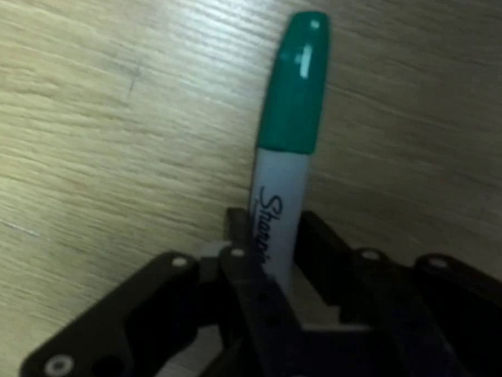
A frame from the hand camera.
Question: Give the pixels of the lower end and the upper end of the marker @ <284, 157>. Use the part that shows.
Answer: <265, 291> and <305, 11>

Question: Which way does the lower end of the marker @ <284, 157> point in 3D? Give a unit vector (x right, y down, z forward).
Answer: (-0.13, 0.99, 0.07)

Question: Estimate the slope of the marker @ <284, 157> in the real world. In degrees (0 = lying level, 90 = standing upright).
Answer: 4°

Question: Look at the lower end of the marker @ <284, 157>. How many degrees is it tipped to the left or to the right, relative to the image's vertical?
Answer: to the left by 8°

